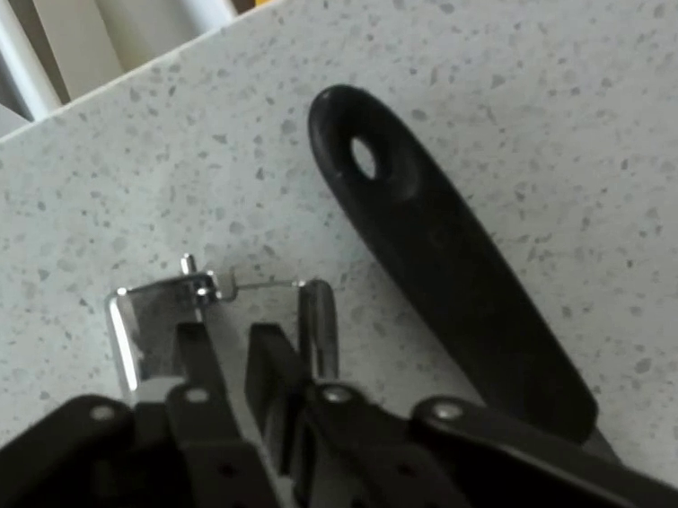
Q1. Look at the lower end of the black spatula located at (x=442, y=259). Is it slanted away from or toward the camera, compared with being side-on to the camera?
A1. away

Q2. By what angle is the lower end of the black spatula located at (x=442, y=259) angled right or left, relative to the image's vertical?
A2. right by 35 degrees

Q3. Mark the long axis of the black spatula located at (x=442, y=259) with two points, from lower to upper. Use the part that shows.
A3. (x=578, y=451) and (x=322, y=90)

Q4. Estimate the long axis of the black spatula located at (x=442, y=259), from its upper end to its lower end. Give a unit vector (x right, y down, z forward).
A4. (0.55, 0.80, 0.24)

